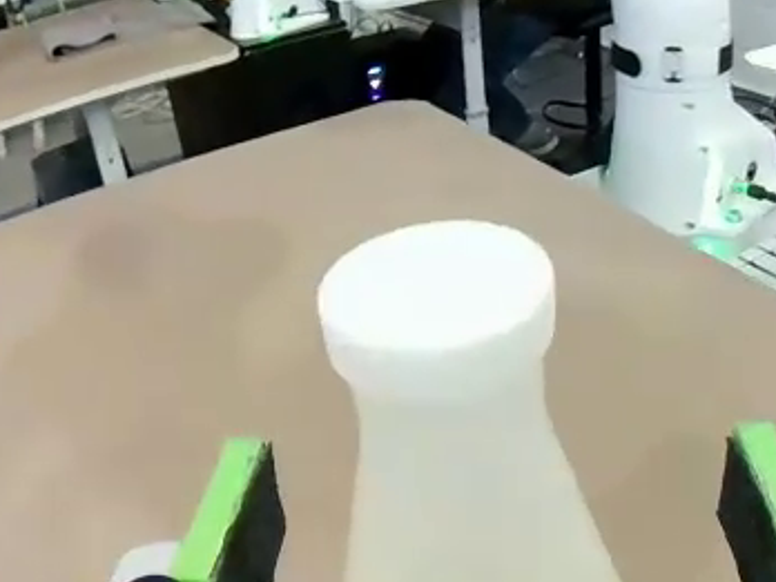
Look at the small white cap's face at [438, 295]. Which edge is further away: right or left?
Left.
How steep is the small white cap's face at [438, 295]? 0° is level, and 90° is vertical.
0 degrees.
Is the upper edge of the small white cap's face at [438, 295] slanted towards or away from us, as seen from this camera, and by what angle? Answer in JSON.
{"direction": "away", "degrees": 58}
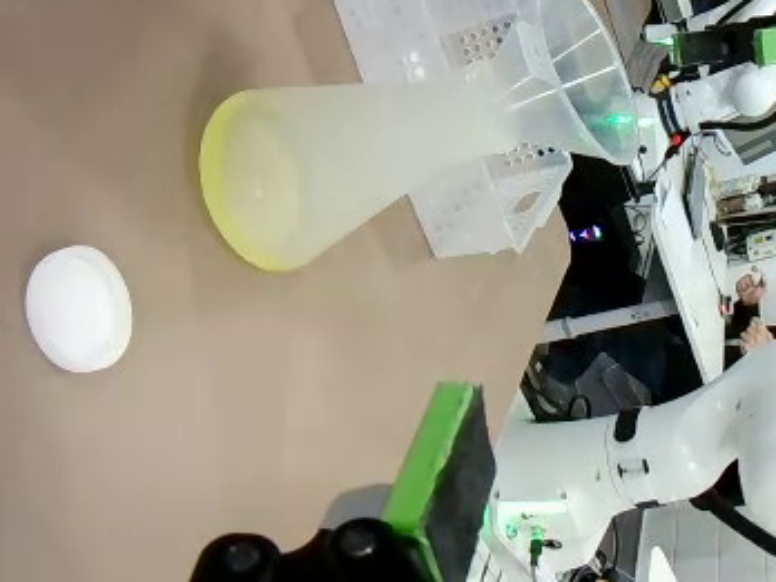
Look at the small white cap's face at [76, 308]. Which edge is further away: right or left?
Right.
